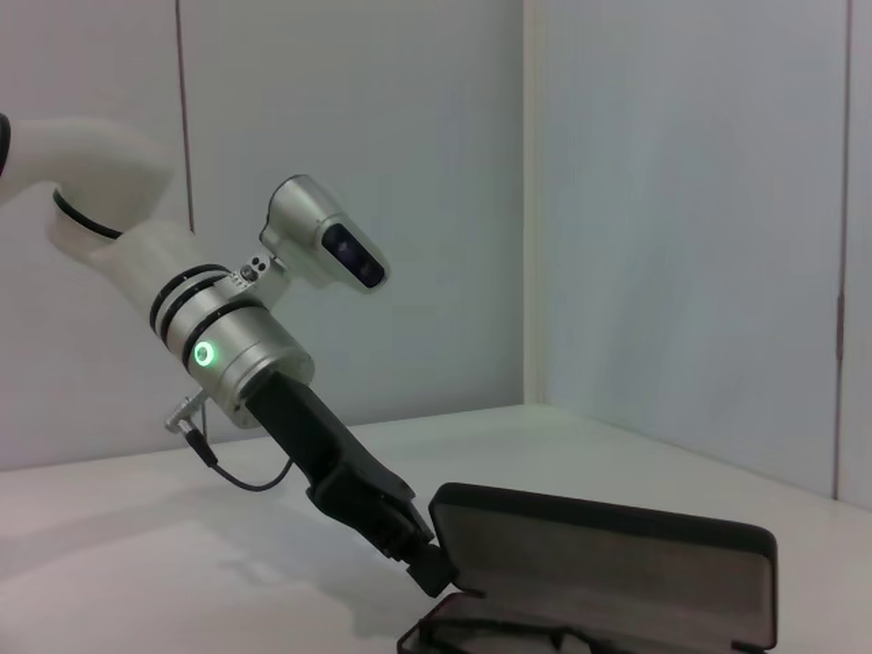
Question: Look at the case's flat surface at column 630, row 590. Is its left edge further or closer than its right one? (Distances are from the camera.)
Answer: further

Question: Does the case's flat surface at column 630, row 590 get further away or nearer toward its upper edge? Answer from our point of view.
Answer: nearer

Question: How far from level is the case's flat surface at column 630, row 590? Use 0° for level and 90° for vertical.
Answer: 64 degrees

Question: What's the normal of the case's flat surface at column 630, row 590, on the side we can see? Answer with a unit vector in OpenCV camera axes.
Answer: x=-0.45, y=0.54, z=-0.71

